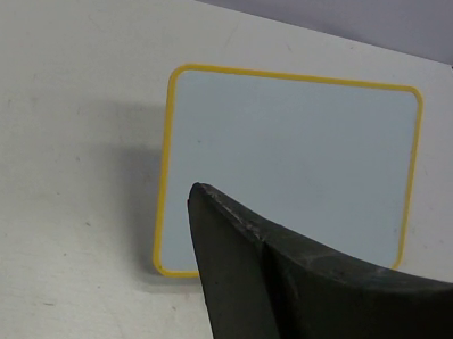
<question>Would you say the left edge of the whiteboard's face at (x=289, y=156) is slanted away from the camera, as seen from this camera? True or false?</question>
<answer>False</answer>
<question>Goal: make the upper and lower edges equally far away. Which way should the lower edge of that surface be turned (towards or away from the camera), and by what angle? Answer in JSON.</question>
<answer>{"turn": "towards", "degrees": 8}</answer>
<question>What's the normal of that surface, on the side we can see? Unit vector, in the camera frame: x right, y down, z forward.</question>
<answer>x=0.49, y=0.14, z=-0.86</answer>
